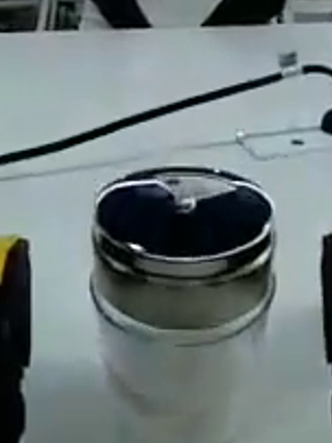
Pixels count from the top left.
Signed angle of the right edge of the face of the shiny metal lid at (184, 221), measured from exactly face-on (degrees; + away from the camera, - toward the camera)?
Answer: 0
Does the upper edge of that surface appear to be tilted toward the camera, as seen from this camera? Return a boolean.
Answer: False
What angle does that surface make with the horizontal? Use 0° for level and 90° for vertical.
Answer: 3 deg
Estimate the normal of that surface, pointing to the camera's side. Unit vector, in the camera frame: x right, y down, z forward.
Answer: [-0.02, -0.80, -0.60]
